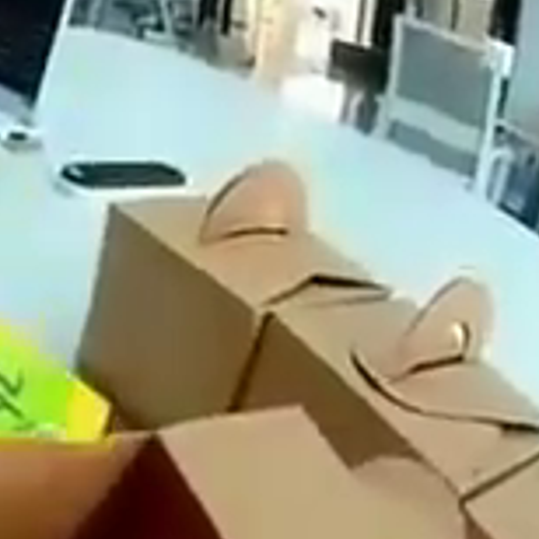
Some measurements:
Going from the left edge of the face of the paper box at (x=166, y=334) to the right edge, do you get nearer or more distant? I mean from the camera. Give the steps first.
Normal (right, down, forward): x=-0.65, y=0.06, z=-0.76
Result: Nearer

